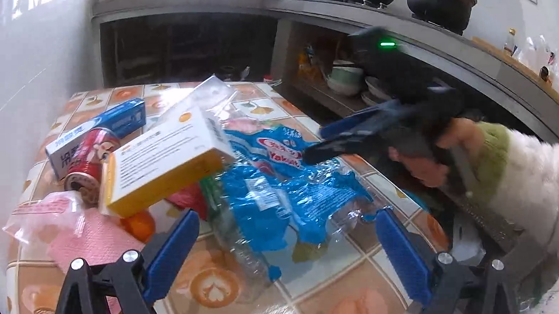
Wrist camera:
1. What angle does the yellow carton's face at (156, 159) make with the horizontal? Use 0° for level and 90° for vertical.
22 degrees
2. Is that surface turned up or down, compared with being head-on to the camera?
up
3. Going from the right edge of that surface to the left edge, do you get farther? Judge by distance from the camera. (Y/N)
Y
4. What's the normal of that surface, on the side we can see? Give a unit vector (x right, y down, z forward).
[-0.12, -0.60, -0.79]
